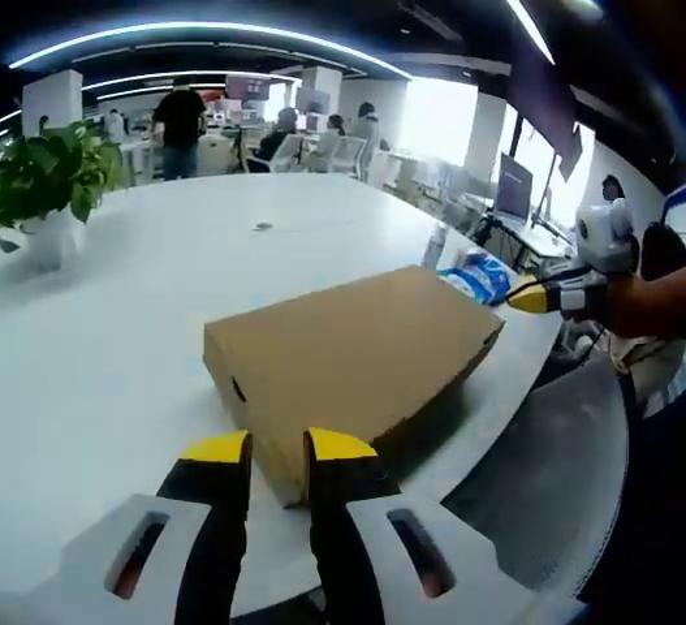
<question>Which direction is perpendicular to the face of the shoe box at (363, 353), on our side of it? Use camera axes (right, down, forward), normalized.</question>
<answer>(0.23, -0.78, -0.58)</answer>
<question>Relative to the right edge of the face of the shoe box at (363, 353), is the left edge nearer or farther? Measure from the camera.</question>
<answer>Nearer.</answer>
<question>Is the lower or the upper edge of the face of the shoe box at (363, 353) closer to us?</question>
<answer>Lower.</answer>
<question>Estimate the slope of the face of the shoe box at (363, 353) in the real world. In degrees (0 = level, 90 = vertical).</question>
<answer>2 deg.</answer>
